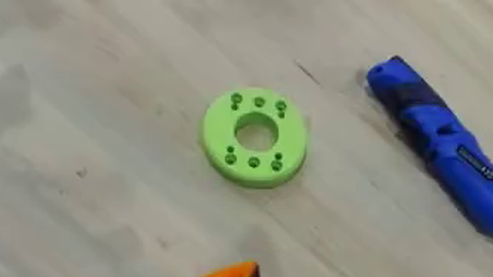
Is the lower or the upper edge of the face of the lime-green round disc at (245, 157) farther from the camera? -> the upper edge
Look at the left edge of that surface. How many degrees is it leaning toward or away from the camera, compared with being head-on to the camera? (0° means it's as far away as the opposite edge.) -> 2 degrees toward the camera
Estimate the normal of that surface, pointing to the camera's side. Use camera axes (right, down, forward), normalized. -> (0.04, -0.44, -0.90)
